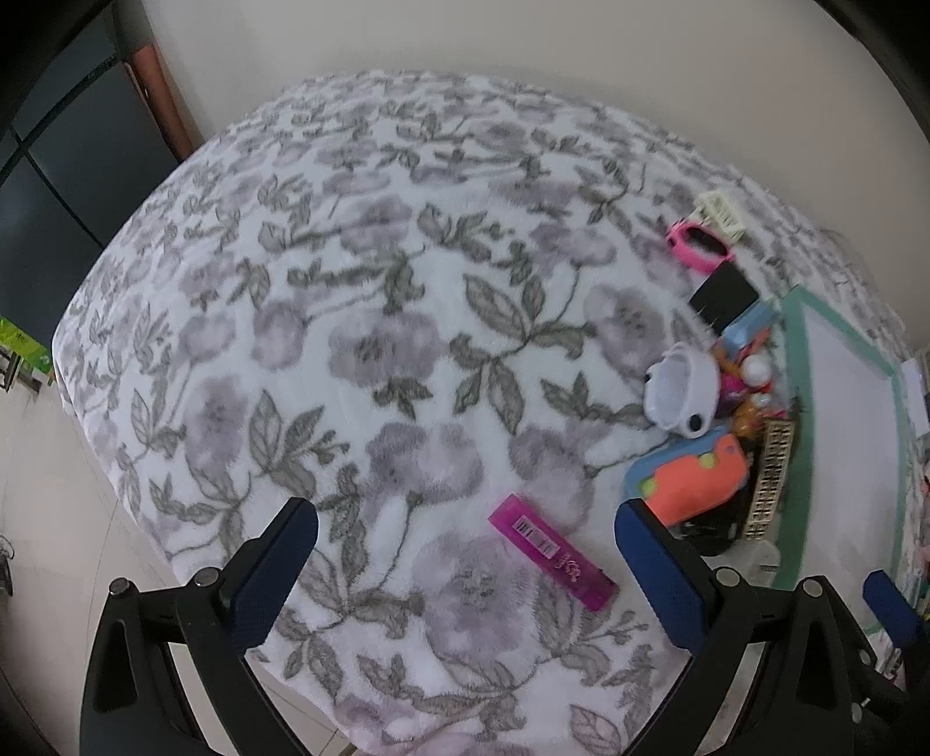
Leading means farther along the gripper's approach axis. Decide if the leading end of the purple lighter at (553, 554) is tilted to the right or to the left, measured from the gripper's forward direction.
To the left
